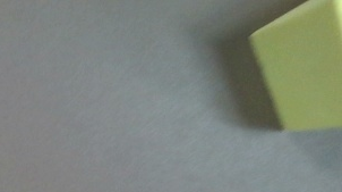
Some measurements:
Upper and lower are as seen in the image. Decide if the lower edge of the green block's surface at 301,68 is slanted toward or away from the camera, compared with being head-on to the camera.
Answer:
Away from the camera.
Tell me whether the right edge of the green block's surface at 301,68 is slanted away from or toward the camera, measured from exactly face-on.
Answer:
Toward the camera.
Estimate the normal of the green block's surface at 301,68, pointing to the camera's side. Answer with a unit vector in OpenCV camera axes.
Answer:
x=-0.83, y=0.43, z=-0.36
